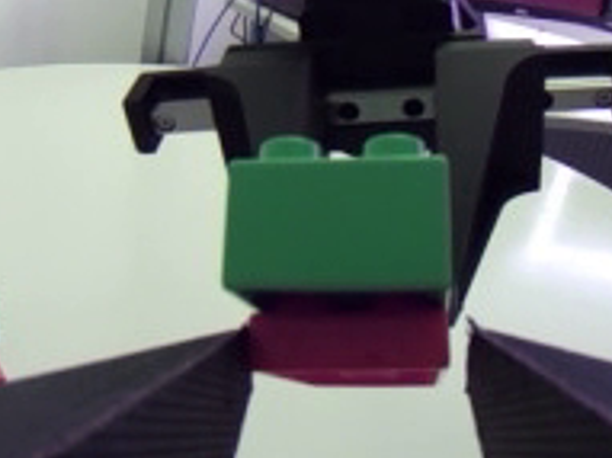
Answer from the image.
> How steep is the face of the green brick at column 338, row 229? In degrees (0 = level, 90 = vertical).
60 deg
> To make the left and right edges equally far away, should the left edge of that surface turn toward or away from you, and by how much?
Turn it toward me by 8 deg
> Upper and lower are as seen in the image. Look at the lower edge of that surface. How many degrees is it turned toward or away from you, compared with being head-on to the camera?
Toward me by 5 deg
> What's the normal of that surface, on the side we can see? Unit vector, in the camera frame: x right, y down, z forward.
[-0.17, -0.09, -0.98]
